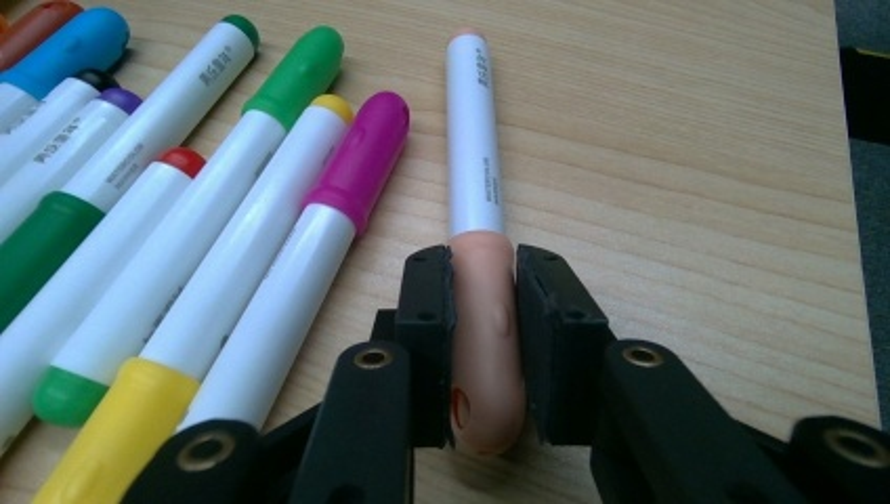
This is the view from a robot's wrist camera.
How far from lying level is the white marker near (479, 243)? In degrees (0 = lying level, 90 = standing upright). 2°
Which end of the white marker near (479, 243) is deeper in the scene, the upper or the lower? the upper end
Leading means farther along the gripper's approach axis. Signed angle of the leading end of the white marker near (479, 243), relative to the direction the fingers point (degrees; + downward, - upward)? -39
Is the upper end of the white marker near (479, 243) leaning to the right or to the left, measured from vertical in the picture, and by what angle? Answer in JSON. {"direction": "left", "degrees": 3}
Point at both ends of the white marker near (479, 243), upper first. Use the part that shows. (466, 30) and (490, 452)
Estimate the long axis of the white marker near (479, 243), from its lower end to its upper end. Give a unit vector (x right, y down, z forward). [-0.01, -0.84, 0.55]
